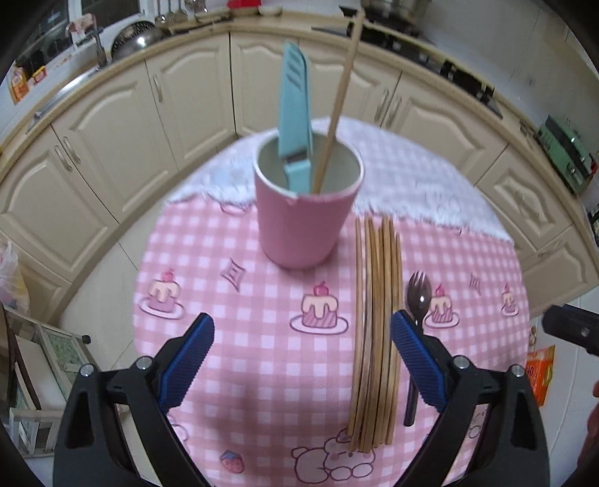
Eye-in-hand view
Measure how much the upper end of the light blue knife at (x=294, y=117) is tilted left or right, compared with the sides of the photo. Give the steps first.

Ends: upper (x=293, y=42); lower (x=296, y=193)
Result: left by 1°

